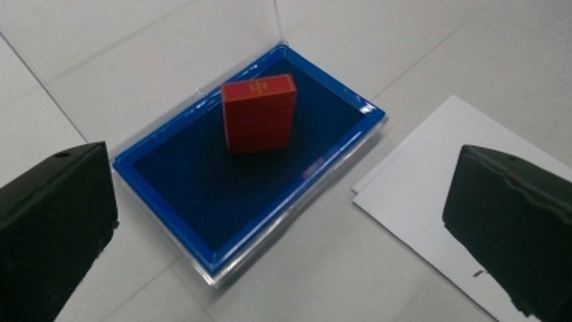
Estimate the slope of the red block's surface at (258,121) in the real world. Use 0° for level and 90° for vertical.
89°
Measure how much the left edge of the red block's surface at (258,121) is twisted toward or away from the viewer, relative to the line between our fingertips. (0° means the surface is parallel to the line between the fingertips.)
11° toward the viewer
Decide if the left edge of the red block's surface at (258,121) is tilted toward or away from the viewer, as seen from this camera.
toward the viewer
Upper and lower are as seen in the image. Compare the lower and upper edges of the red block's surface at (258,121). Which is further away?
the lower edge
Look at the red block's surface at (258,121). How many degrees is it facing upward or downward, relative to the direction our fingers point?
43° downward
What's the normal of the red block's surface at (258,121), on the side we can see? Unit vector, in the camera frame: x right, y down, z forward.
(0.23, 0.82, -0.52)
